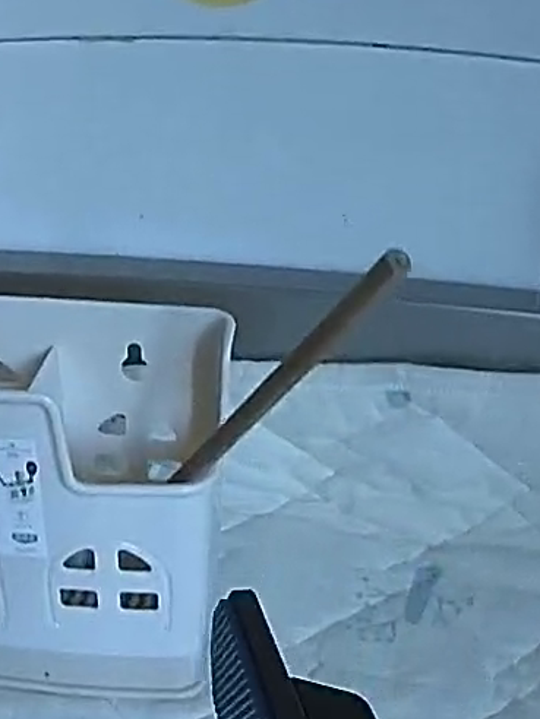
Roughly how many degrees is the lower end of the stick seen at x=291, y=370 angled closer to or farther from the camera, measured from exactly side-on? farther by 42 degrees
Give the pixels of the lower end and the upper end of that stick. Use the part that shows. x=176, y=486 and x=404, y=253
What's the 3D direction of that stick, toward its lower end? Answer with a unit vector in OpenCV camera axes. [-0.52, 0.55, 0.66]
